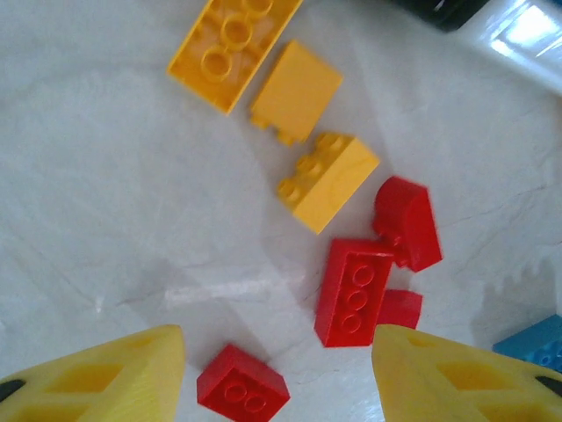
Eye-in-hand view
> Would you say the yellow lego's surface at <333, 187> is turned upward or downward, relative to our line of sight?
Downward.
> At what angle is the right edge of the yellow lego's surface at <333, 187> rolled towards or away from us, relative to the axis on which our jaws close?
14 degrees away from us.
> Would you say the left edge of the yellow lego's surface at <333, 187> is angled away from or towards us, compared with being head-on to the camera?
Towards us.
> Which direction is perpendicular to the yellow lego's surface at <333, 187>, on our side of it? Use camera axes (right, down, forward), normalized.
(0.25, 0.29, -0.92)
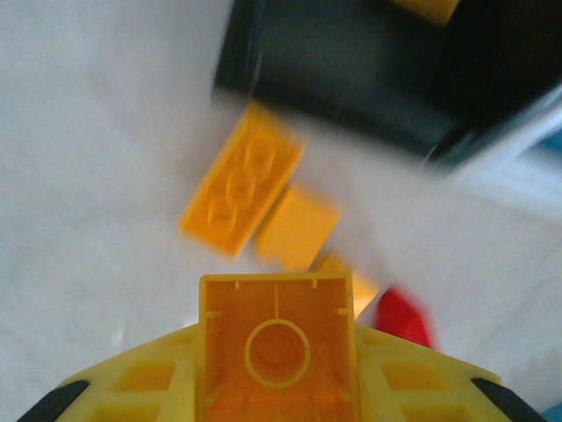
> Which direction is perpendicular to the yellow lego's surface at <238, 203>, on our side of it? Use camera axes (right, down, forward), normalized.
(0.17, 0.20, -0.96)
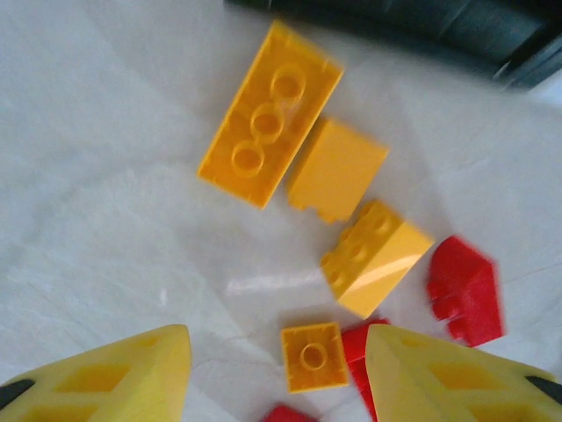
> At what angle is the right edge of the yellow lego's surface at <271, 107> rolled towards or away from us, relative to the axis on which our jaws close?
4 degrees away from us.
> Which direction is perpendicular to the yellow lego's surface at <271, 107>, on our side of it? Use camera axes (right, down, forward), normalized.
(0.09, 0.34, -0.94)
